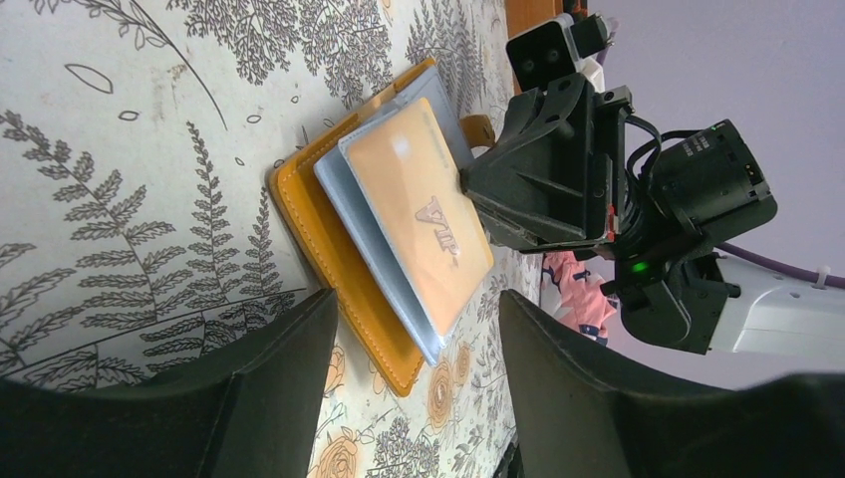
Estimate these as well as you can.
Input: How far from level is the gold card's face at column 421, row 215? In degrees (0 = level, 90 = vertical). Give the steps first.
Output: Normal (right, down, forward): (0.79, -0.06, -0.61)
Up: (0.91, -0.03, -0.41)
Result: 13 degrees.
